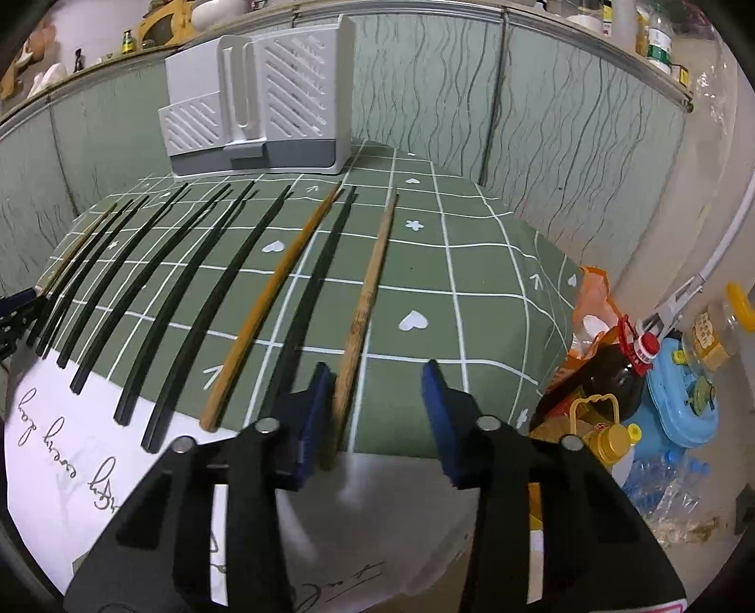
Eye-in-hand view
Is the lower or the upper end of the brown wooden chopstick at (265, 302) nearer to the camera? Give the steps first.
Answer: Ends: lower (204, 429); upper (340, 181)
Axis, upper to lower (right, down, forward): x=-0.18, y=0.74, z=-0.65
Result: Lower
